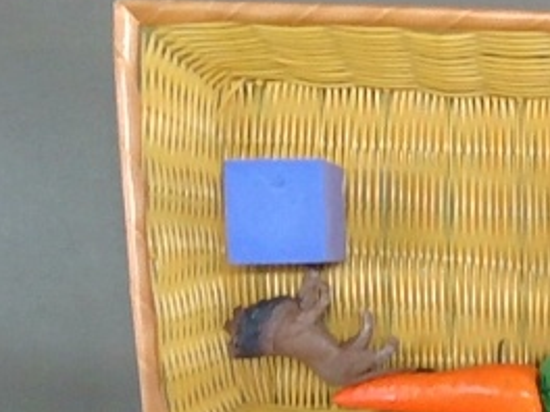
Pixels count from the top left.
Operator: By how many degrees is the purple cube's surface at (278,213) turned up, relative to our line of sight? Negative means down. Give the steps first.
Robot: Normal (right, down, forward): x=-0.27, y=-0.09, z=-0.96
Result: 5
